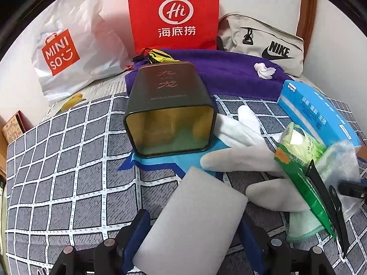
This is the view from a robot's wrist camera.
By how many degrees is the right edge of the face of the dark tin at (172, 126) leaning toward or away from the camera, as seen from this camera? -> 5° away from the camera
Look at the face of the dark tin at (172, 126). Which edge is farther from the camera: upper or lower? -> The lower edge
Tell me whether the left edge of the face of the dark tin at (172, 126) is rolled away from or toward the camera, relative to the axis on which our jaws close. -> Toward the camera
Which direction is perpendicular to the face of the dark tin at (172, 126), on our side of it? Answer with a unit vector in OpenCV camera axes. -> [0.12, 0.73, -0.68]
